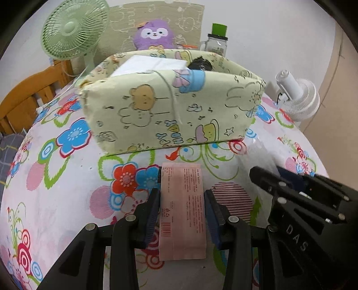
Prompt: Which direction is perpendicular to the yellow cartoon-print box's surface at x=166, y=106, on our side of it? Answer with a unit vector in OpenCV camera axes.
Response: [0.24, 0.76, -0.61]

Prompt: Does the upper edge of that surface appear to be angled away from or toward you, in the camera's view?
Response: toward me

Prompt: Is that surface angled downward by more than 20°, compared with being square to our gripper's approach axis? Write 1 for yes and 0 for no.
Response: 1

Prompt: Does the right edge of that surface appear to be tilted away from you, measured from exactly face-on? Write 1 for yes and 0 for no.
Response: 1

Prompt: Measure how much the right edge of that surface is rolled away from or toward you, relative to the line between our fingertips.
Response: 14° away from me

